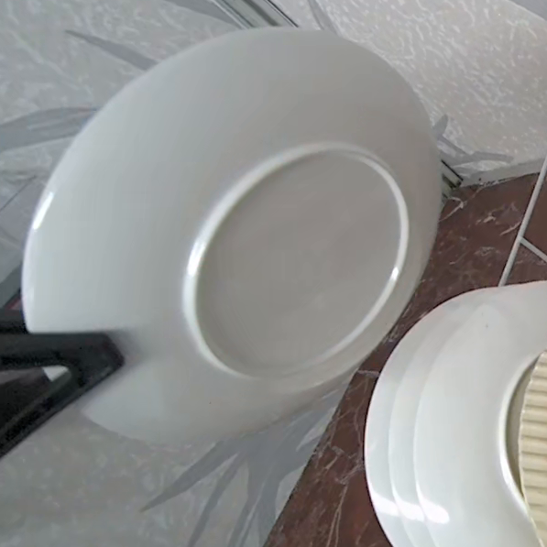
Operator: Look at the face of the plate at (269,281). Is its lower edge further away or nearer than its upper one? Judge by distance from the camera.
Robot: Further away.
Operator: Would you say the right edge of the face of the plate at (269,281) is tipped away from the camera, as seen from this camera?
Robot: Yes.
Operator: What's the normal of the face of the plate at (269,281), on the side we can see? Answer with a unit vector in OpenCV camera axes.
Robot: x=0.52, y=0.44, z=-0.74
